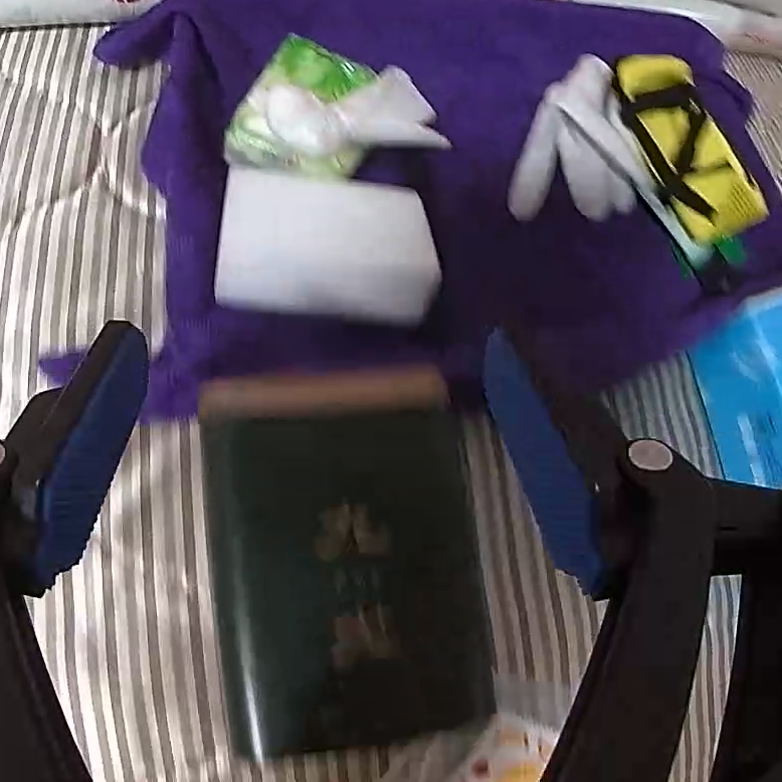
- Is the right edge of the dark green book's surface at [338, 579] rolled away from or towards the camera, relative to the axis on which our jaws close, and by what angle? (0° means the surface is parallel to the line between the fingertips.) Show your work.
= Normal (right, down, forward): (0.24, -0.25, -0.94)
Line between the fingertips: (0.99, -0.02, 0.13)
Result: 7 degrees away
